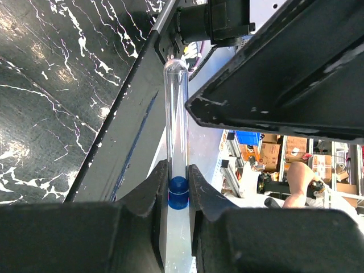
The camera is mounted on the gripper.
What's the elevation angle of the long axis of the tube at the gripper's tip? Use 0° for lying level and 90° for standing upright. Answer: 5 degrees.
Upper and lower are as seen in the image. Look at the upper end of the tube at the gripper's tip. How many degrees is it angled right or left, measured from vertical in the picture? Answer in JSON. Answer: {"direction": "left", "degrees": 1}
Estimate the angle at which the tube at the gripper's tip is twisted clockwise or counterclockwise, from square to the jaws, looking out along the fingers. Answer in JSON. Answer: {"direction": "counterclockwise", "degrees": 2}
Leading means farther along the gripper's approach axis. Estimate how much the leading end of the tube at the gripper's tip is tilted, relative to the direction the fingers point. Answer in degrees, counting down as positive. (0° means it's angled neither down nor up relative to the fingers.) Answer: -61
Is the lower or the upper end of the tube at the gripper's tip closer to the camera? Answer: The upper end.
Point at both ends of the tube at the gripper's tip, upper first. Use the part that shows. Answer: (175, 59) and (179, 209)
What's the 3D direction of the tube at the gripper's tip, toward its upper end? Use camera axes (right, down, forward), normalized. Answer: x=-0.02, y=-0.94, z=-0.34
